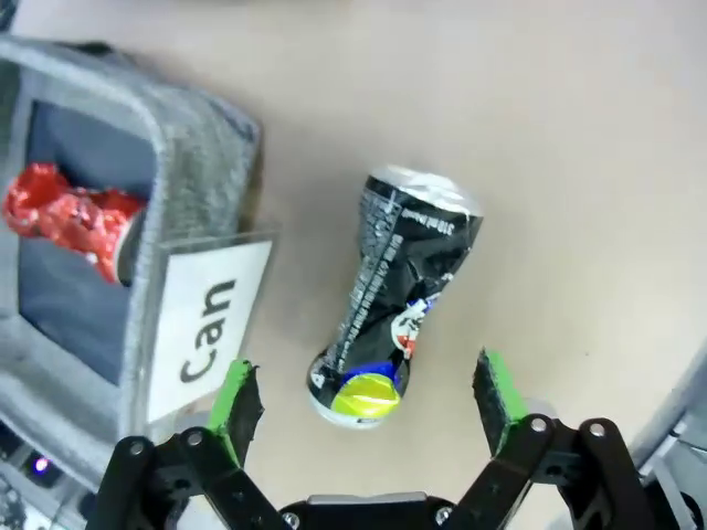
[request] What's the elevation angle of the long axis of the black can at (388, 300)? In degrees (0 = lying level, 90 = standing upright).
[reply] 6°
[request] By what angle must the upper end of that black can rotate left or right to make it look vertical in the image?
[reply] turn it 19° left
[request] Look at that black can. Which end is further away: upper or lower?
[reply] lower
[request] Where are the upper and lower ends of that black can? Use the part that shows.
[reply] (431, 172) and (343, 426)
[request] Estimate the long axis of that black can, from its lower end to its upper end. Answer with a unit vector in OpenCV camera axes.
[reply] (0.25, -0.87, -0.42)
